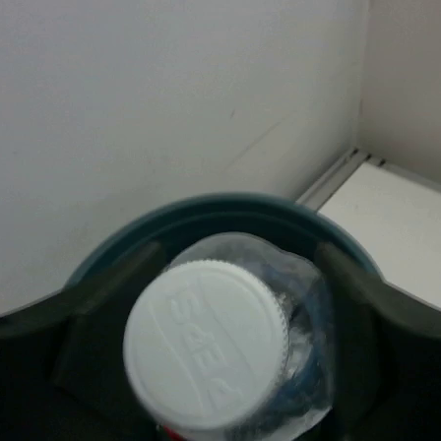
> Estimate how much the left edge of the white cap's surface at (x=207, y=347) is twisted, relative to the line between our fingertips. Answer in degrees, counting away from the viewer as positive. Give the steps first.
Normal (right, down, forward): x=-0.15, y=-0.33, z=-0.93
Line between the fingertips: x=1.00, y=-0.01, z=-0.08
Result: 4
